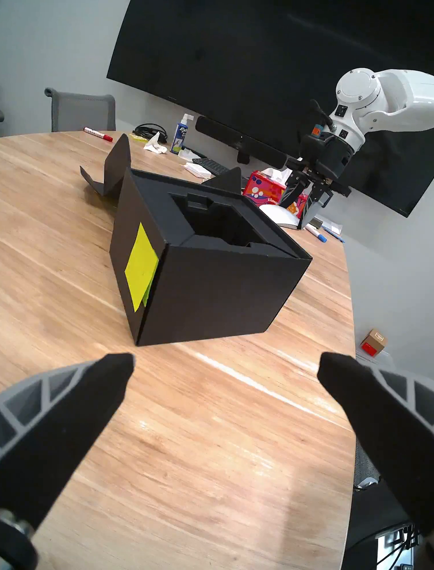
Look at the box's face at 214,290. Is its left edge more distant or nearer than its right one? nearer
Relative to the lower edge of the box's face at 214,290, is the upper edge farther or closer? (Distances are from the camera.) closer
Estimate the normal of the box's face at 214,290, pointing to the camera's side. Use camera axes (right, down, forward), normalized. x=0.40, y=0.64, z=-0.65
